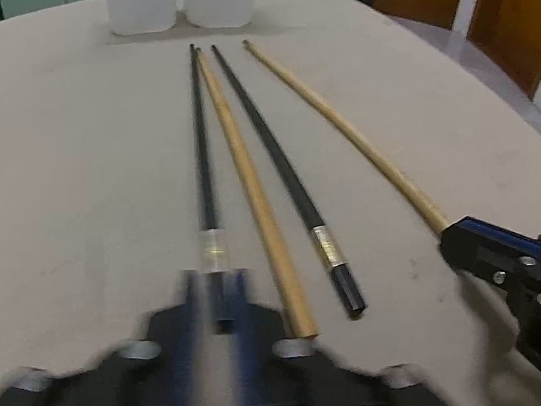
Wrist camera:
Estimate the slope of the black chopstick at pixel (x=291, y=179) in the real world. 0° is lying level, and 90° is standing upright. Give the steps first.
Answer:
Ends: lower (x=361, y=315); upper (x=212, y=46)
Axis, upper to lower (right, down, forward): x=0.33, y=0.71, z=-0.62
Up: x=0.13, y=-0.66, z=-0.74
Result: 2°.
